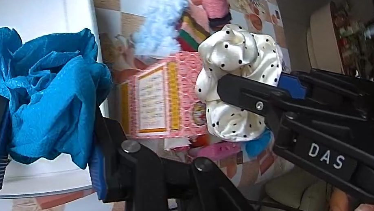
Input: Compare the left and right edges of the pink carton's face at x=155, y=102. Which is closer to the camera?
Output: right
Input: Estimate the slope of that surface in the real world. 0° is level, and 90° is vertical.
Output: 90 degrees
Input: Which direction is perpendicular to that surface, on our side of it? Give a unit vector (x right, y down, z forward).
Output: (-0.77, 0.02, -0.63)
